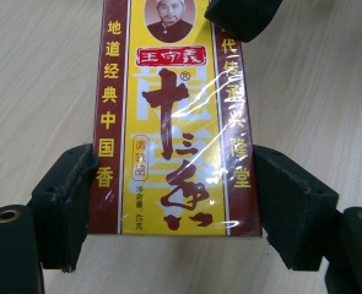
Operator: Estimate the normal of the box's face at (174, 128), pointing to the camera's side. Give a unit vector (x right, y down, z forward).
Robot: (0.07, -0.26, -0.96)
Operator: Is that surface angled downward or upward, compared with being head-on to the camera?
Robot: up
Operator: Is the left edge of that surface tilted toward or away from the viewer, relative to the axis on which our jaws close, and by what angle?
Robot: away by 3 deg
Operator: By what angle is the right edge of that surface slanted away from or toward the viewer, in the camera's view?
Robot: away by 3 deg
